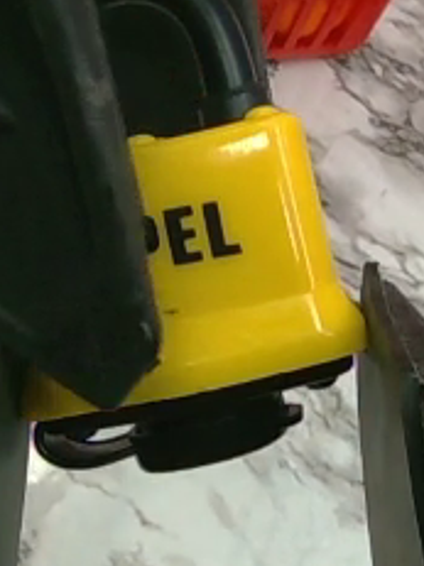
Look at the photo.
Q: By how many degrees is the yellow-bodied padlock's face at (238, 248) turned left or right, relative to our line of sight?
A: 3 degrees left
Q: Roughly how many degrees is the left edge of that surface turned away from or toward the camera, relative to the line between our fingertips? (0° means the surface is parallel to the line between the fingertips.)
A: 2 degrees away
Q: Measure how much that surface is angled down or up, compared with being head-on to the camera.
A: 3 degrees up
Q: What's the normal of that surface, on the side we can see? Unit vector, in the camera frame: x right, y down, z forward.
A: x=-0.07, y=-0.02, z=-1.00
